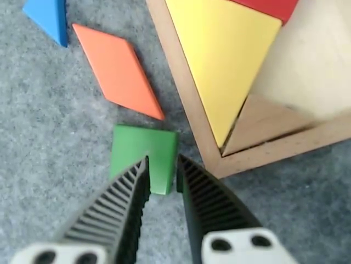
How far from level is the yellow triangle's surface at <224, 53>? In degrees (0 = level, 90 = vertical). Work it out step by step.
Normal (right, down, forward): [-0.16, 0.04, -0.99]
Up: [-0.18, 0.07, -0.98]
Result: 2 degrees
